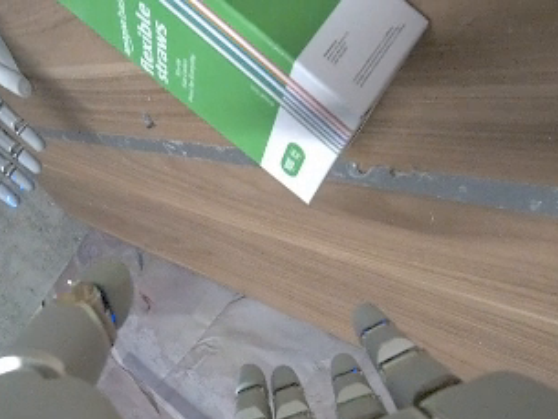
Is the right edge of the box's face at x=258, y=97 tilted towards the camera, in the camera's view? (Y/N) Y
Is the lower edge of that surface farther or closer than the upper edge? Farther
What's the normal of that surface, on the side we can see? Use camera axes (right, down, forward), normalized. x=-0.53, y=0.69, z=-0.49
